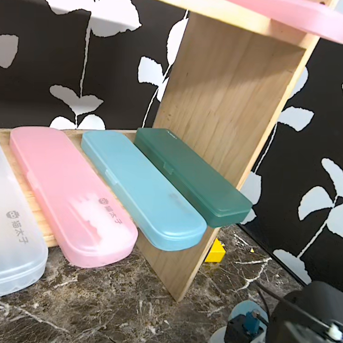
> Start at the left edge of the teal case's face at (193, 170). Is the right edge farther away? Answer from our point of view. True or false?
true
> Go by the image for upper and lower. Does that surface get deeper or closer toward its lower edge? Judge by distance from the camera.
closer
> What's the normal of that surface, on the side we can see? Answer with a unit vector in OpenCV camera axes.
x=0.33, y=-0.83, z=-0.46
